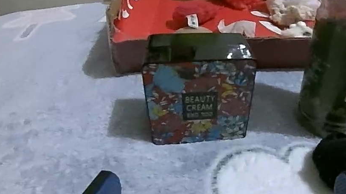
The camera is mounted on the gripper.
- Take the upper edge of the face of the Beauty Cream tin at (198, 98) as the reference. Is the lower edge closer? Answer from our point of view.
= No.
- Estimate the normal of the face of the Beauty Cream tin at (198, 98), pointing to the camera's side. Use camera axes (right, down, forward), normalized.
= (0.02, 0.58, -0.81)
